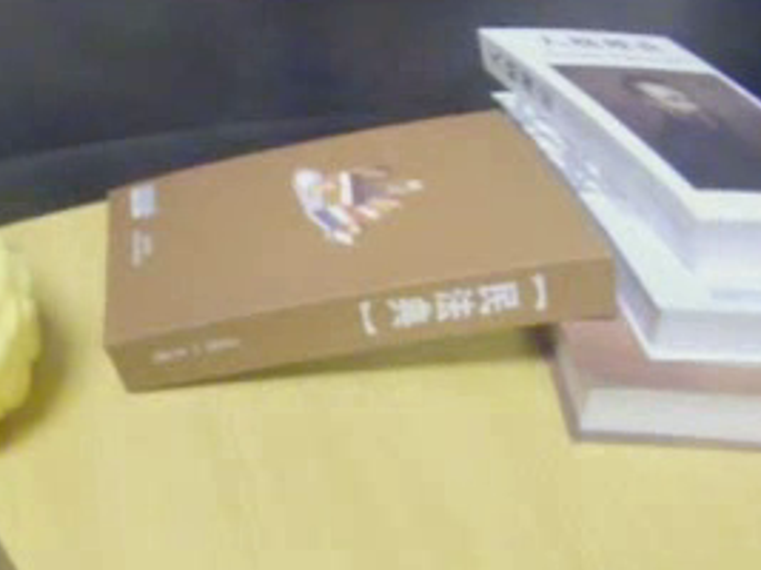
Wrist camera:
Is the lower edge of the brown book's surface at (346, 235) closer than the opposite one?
Yes.

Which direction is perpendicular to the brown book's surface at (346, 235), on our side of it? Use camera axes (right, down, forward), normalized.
x=-0.15, y=-0.76, z=-0.63

